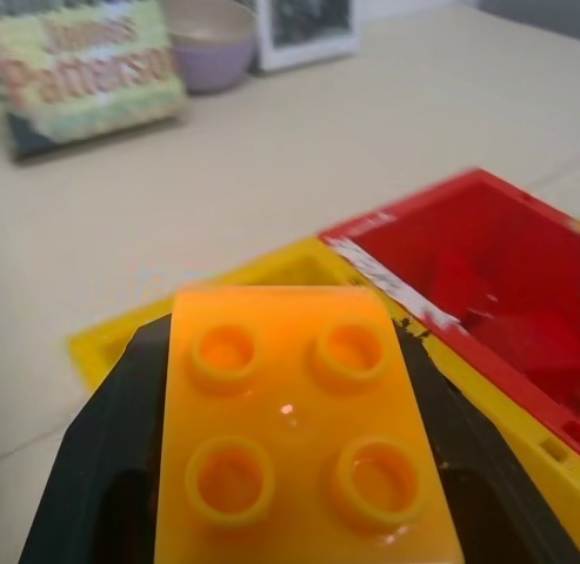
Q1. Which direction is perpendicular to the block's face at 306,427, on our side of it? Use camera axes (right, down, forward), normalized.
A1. (0.13, -0.54, -0.83)

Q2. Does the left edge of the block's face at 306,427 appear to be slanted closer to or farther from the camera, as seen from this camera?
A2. closer

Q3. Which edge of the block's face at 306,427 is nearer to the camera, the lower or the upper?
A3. lower

